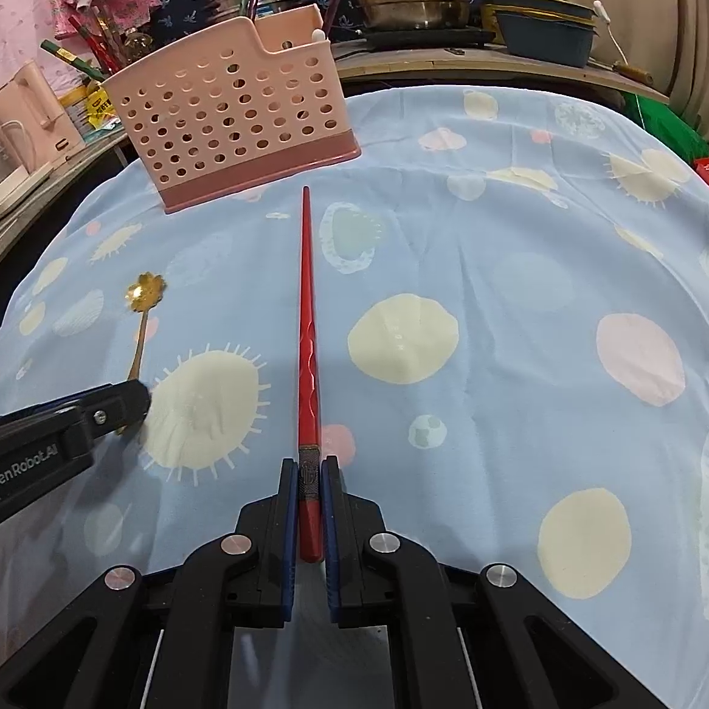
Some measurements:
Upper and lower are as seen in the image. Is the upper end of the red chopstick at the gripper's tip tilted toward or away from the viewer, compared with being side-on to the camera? Away.
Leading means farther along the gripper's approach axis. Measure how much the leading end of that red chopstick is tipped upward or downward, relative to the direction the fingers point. 38 degrees up.
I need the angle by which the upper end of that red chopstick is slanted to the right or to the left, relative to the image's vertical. 1 degree left.
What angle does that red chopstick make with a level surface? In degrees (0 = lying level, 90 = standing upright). 2 degrees.
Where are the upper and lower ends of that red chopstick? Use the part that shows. [306, 186] and [310, 562]
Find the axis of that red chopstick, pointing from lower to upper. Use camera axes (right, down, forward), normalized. x=-0.09, y=-0.76, z=0.65
